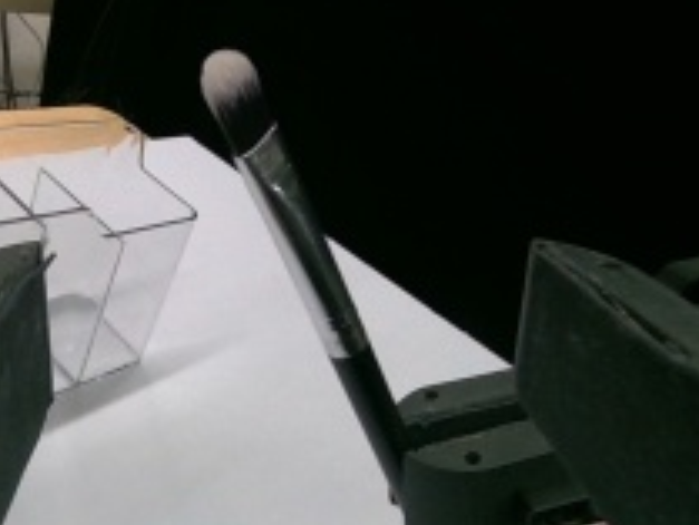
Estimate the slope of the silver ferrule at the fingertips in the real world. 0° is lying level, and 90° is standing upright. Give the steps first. Ends: upper (251, 139); lower (355, 354)
Axis, lower to upper (right, down, forward): x=-0.35, y=-0.79, z=-0.50
Up: x=0.40, y=-0.80, z=-0.44
Result: 45°.
